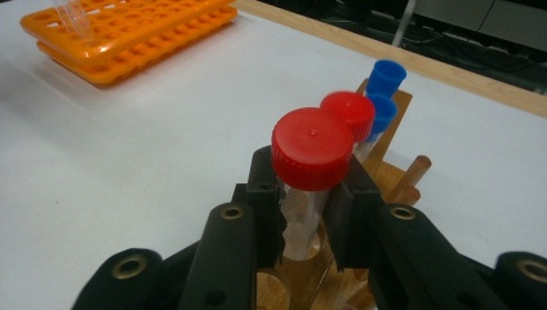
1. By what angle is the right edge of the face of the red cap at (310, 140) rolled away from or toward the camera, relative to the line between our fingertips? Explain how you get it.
Normal (right, down, forward): (-0.01, -0.56, -0.83)
Line between the fingertips: (1.00, 0.01, 0.01)
Result: 1° toward
